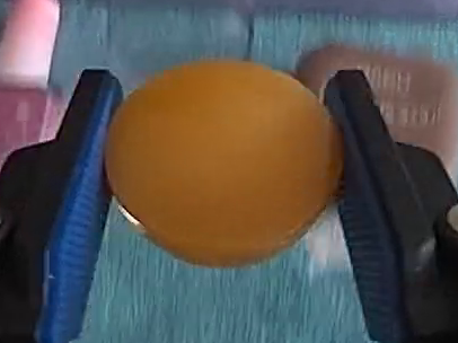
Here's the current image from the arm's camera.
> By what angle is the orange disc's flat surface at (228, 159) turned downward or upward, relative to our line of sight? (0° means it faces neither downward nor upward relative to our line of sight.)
18 deg upward
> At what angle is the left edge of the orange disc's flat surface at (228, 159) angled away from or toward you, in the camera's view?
3 deg toward me
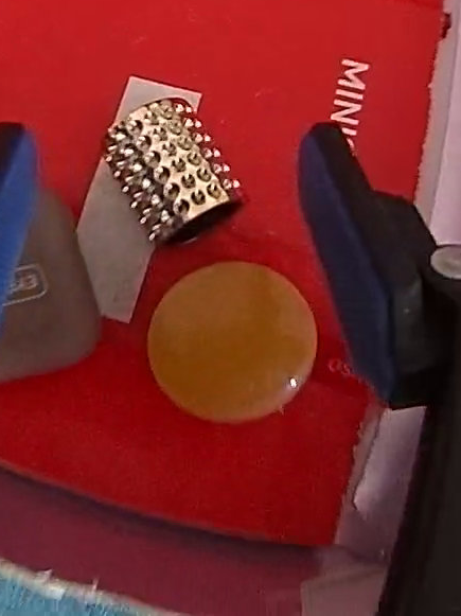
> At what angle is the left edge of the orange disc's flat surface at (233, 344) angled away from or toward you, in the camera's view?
4 deg toward me
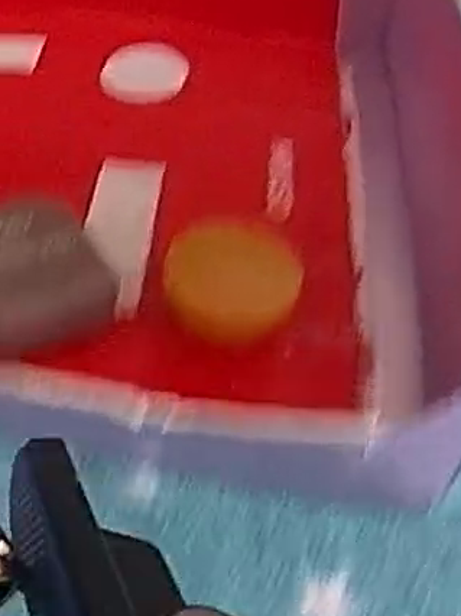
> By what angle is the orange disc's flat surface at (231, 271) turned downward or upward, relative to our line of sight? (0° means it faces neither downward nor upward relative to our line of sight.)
44 deg upward
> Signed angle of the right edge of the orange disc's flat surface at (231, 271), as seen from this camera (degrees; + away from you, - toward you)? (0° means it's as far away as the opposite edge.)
11
